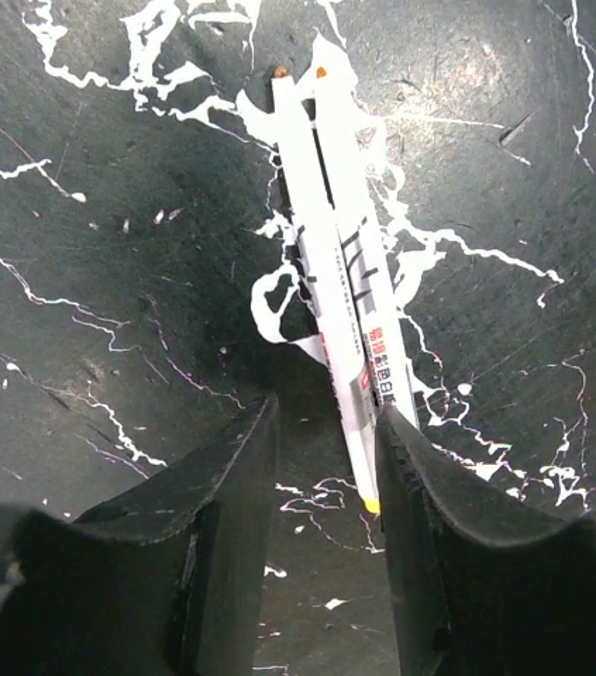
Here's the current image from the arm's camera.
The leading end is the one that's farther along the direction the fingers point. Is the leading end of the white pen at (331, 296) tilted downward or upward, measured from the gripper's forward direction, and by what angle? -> Upward by 67 deg.
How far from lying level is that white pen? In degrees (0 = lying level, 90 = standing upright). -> 3 deg.
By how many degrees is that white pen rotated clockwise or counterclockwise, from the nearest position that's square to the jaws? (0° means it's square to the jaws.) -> Counterclockwise by 13 deg.
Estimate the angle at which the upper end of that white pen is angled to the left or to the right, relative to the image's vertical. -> To the left by 12 deg.
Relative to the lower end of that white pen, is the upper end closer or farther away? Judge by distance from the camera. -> Closer.
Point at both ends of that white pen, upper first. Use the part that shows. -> (280, 68) and (378, 512)
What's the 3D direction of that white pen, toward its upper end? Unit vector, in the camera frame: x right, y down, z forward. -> (-0.23, -0.88, -0.42)
